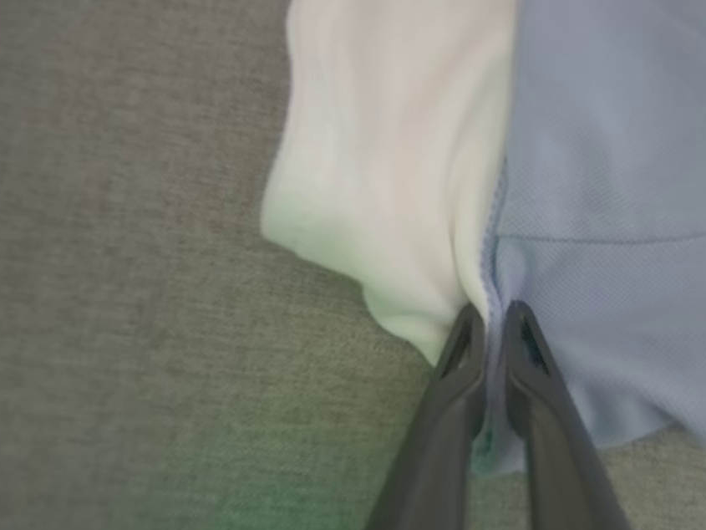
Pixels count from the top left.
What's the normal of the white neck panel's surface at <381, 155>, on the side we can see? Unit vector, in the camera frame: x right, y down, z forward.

x=-0.10, y=-0.19, z=-0.98

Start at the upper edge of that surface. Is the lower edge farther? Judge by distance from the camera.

no

